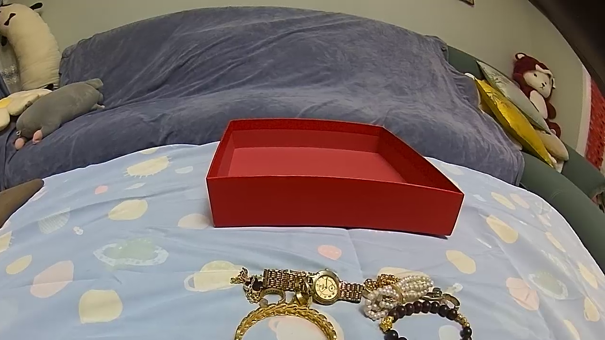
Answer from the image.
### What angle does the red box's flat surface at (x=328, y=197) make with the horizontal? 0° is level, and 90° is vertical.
89°

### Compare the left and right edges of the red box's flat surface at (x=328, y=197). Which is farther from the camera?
right

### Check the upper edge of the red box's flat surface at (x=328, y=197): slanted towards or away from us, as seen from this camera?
towards

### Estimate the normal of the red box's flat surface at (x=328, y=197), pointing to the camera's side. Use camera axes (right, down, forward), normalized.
[0.12, 0.37, -0.92]

